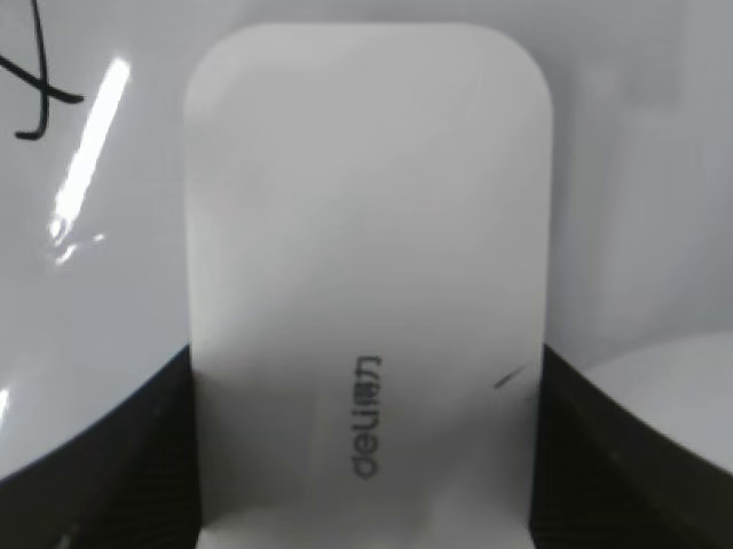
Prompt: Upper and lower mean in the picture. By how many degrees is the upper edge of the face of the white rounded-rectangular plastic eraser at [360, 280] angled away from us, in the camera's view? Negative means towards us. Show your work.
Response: Normal (right, down, forward): (0.00, 0.17, -0.99)
Result: -11

